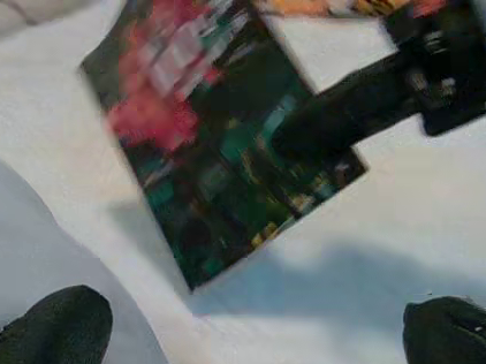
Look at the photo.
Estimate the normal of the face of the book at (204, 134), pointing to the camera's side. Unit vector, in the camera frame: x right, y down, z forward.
(-0.57, 0.06, -0.82)
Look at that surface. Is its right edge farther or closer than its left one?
Closer.
